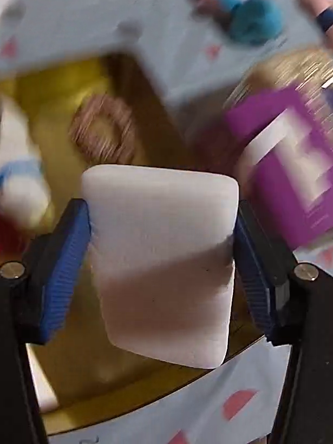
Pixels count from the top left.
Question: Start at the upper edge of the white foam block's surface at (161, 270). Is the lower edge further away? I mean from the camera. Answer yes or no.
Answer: yes

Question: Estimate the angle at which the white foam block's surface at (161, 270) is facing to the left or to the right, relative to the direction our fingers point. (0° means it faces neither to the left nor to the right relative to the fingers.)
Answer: to the left by 14 degrees

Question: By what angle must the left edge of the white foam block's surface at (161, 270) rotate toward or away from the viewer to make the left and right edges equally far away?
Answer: turn it toward the viewer by 15 degrees

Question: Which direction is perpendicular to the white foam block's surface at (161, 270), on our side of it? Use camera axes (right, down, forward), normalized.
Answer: (-0.20, 0.39, -0.90)

